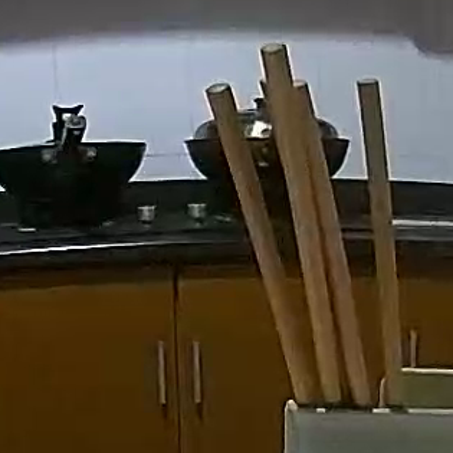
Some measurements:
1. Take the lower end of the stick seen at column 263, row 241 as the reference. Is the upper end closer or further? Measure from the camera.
closer
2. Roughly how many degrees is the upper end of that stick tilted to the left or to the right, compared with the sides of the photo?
16 deg to the left
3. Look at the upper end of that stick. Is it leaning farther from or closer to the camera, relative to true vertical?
closer to the camera
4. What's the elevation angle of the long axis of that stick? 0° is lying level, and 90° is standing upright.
65 deg
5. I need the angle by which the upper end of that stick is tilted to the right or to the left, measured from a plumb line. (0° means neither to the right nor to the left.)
15 deg to the left
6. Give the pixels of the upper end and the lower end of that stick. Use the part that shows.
column 214, row 84 and column 306, row 401
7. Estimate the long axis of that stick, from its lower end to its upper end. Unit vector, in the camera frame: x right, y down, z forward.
[-0.27, -0.89, -0.36]
